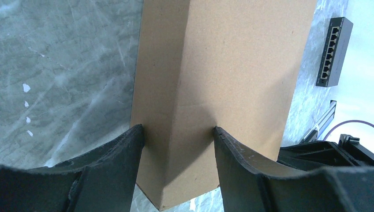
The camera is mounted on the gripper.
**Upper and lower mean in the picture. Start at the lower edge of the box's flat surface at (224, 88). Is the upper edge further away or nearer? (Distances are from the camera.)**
Nearer

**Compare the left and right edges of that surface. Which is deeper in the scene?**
Right

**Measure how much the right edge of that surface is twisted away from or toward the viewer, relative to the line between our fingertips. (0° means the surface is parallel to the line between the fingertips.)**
39 degrees away

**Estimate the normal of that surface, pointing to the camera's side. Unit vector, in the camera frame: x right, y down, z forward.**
(0.63, 0.24, -0.74)

